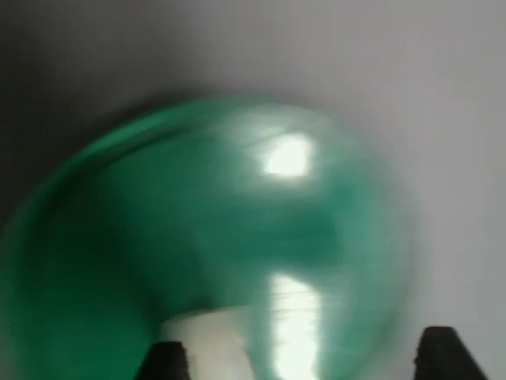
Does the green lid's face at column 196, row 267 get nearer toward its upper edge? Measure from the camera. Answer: yes
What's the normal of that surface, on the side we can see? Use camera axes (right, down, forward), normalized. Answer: [0.16, 0.31, -0.94]
